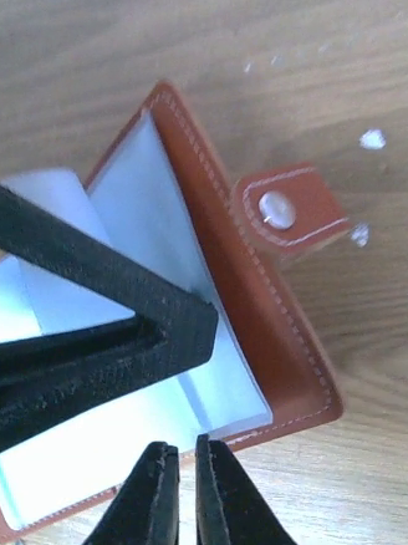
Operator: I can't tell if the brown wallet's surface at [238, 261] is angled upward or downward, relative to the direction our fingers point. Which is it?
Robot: up
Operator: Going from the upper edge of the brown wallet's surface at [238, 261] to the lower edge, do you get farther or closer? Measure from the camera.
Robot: farther
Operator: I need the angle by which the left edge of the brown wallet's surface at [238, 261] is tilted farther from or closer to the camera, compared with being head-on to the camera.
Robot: 37 degrees farther
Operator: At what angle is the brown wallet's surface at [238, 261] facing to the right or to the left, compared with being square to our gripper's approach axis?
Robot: 43 degrees left
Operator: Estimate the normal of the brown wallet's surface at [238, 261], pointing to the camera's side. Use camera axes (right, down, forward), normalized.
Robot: x=-0.65, y=0.18, z=-0.74
